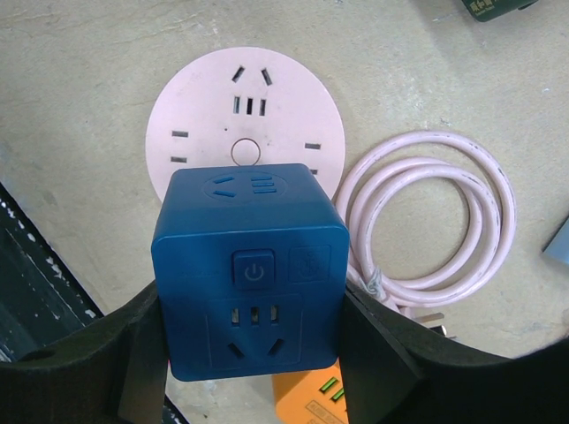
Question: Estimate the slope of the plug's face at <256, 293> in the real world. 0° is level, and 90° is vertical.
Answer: 7 degrees.

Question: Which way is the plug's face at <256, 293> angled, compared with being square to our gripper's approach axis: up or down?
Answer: Up.

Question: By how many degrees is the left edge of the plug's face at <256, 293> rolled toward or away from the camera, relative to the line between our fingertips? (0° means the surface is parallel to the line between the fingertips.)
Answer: 4 degrees toward.

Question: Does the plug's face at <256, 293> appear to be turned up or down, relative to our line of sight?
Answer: Down.

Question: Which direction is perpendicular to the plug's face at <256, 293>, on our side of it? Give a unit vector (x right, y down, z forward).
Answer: x=0.13, y=0.32, z=-0.94

